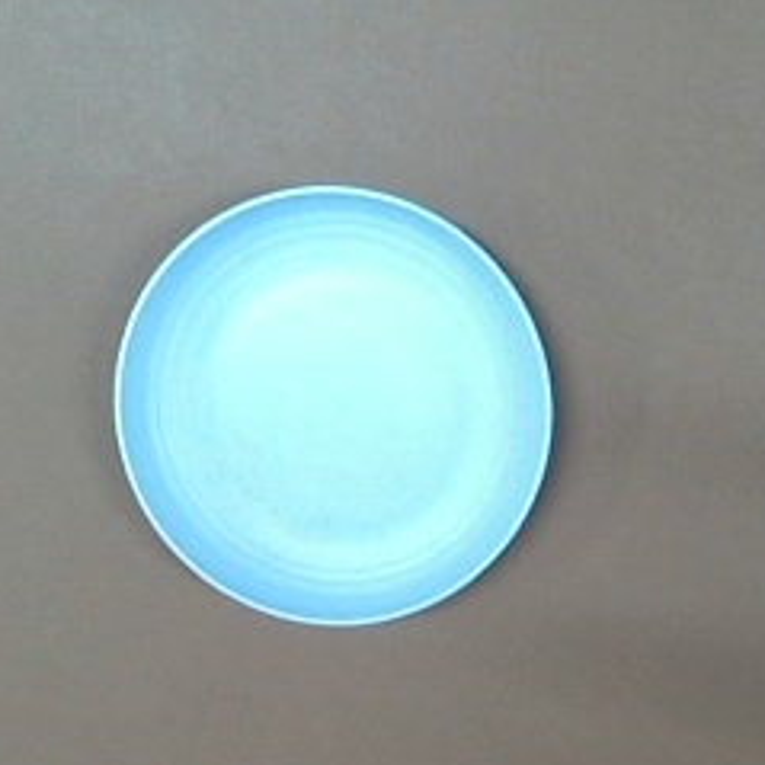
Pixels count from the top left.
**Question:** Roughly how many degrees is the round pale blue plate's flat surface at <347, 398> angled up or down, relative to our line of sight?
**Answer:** 7° down

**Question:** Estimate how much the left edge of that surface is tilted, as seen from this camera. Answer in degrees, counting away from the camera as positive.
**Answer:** 7

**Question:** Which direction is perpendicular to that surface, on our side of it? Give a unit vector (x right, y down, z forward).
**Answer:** [-0.09, 0.10, -0.99]

